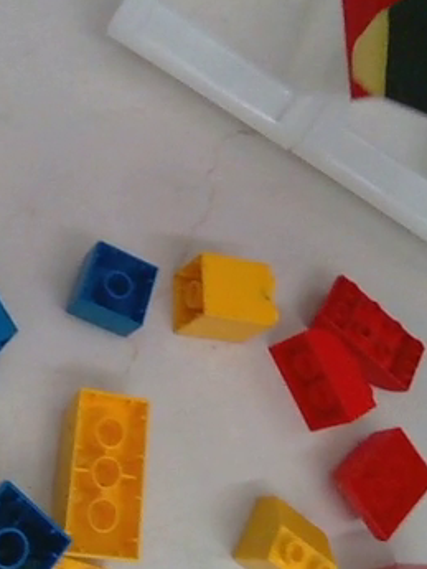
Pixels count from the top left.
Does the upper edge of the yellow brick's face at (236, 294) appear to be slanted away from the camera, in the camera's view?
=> Yes
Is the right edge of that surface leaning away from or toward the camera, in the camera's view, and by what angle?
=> Away from the camera by 33°
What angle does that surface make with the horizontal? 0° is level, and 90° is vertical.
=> 1°
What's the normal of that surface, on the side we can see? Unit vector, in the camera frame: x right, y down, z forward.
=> x=0.49, y=-0.33, z=-0.80
